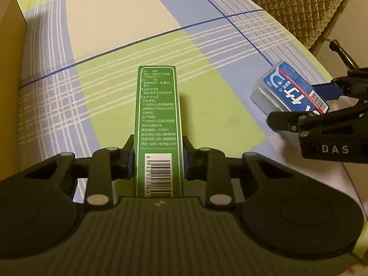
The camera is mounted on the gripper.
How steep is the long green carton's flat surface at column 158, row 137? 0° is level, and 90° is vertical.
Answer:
2 deg
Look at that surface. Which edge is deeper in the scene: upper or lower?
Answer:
The upper edge
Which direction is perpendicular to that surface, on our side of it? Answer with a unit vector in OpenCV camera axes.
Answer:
(0.11, -0.38, -0.92)
